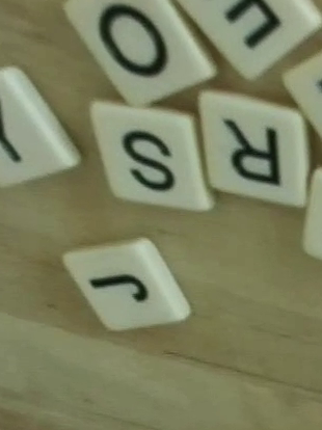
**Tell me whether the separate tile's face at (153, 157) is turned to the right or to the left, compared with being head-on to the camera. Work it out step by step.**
Normal (right, down, forward): [-0.51, 0.41, -0.76]
Result: left

